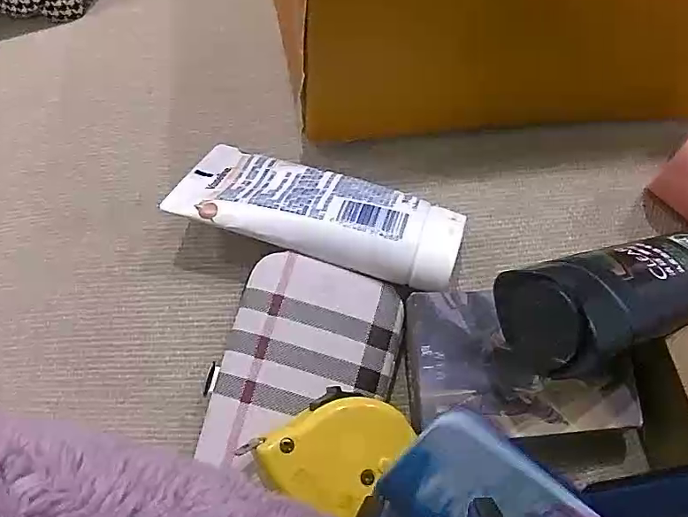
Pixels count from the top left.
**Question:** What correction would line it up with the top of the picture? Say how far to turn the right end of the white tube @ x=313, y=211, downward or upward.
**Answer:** Turn it up by 18°

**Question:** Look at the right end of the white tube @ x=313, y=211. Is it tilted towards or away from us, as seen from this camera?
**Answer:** Towards

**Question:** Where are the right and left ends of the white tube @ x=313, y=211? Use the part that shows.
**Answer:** x=457, y=259 and x=170, y=168

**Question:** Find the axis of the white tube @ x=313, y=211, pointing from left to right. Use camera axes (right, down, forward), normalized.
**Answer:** (0.92, 0.31, -0.22)

